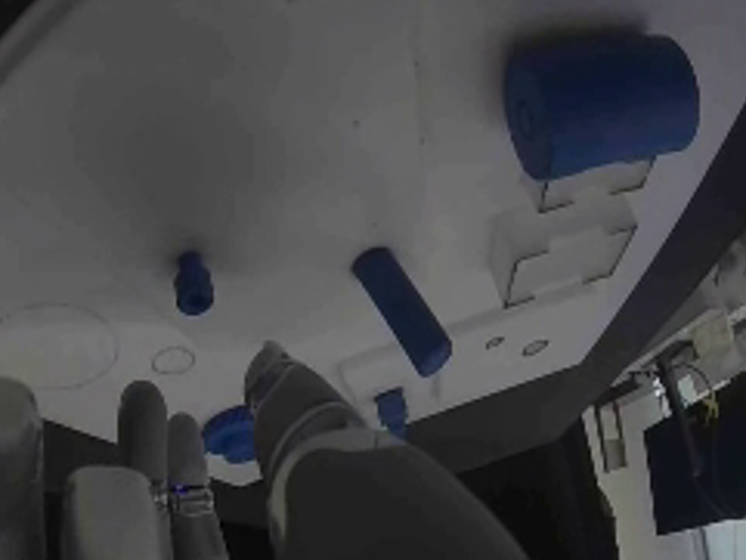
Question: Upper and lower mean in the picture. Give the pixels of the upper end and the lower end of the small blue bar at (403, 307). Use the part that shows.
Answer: (364, 250) and (441, 366)

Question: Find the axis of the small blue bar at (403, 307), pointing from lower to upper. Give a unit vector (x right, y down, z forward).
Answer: [-0.59, -0.69, 0.41]

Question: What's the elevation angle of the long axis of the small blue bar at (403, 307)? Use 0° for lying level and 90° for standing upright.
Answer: 70°

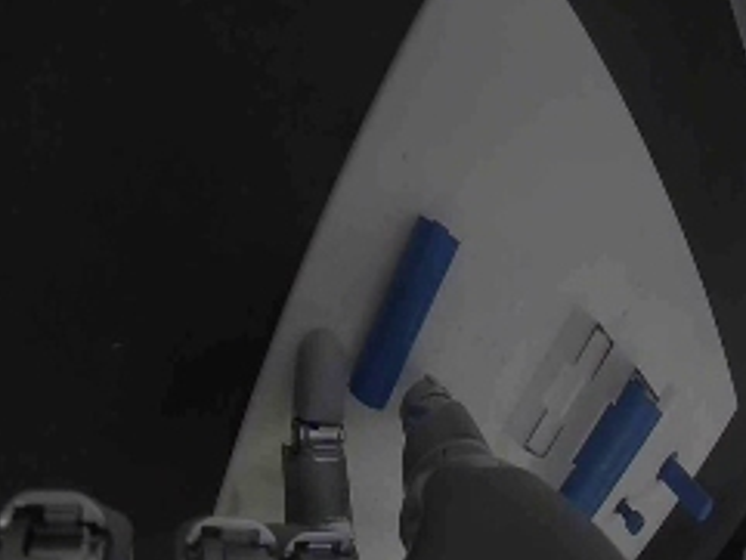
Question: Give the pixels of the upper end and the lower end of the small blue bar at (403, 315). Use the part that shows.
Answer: (442, 225) and (365, 403)

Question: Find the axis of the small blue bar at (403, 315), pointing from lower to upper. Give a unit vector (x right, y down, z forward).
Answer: [0.45, -0.88, -0.13]

